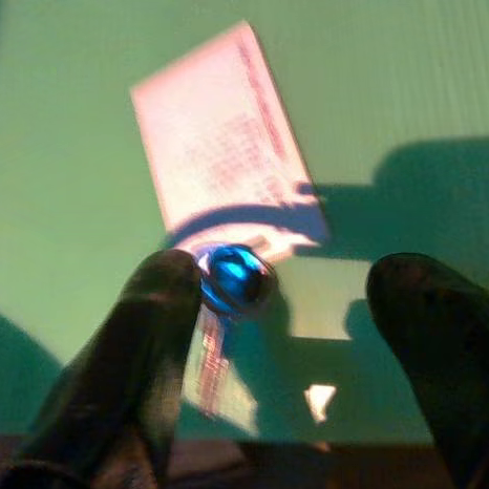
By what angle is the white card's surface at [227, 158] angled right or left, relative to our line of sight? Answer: 24 degrees left
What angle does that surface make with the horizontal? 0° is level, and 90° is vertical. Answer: 1 degree
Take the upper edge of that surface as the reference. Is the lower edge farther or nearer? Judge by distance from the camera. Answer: nearer
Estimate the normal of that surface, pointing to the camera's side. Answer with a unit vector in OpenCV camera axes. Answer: [-0.36, -0.13, -0.92]
